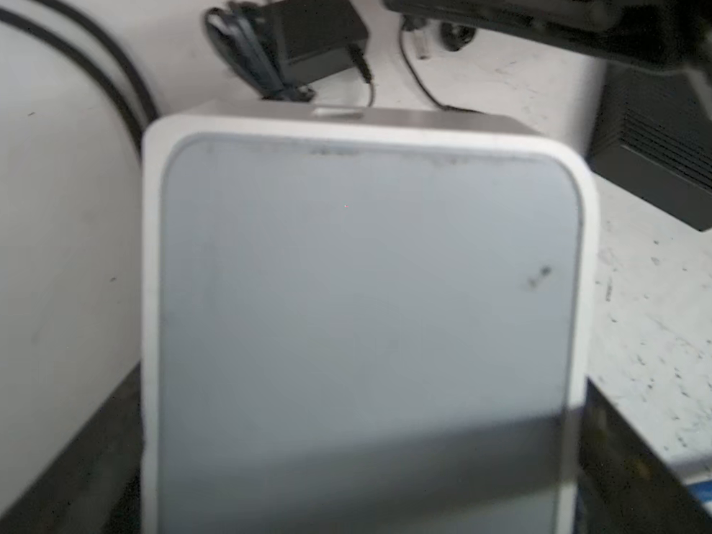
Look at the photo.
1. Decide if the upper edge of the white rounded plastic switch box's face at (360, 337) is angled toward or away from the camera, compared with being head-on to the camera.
toward
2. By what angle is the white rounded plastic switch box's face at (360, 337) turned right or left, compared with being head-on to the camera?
0°
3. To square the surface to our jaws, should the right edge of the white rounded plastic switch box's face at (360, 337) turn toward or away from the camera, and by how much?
turn it away from the camera by 2°
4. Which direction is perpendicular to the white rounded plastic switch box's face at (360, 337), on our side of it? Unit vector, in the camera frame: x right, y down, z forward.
[-0.01, 0.35, -0.94]
